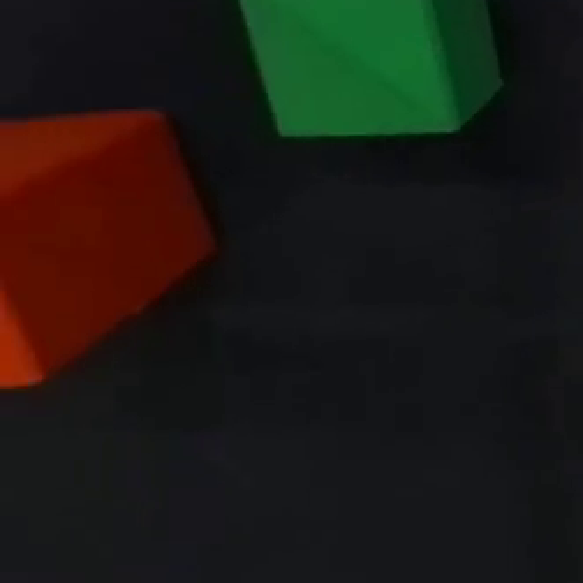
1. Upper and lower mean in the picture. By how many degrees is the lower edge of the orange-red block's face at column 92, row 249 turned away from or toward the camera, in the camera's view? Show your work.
Normal (right, down, forward): x=0.92, y=-0.05, z=-0.40
Result: 7 deg toward the camera
